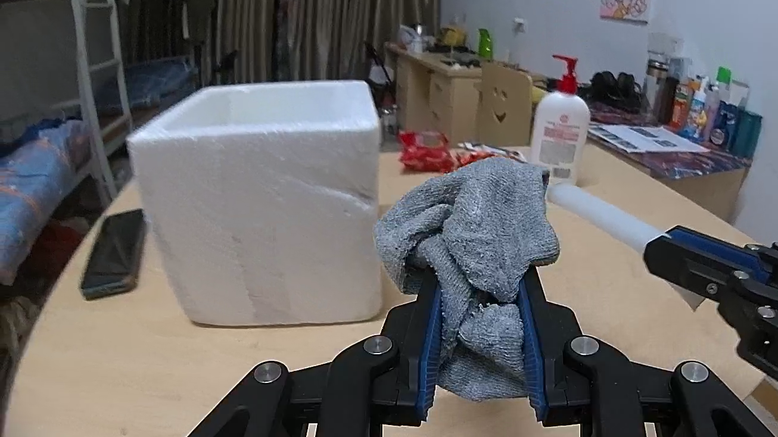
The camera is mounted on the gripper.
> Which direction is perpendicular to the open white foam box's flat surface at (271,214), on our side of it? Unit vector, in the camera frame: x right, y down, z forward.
x=0.13, y=0.51, z=-0.85
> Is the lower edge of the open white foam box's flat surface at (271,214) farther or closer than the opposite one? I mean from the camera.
Farther.
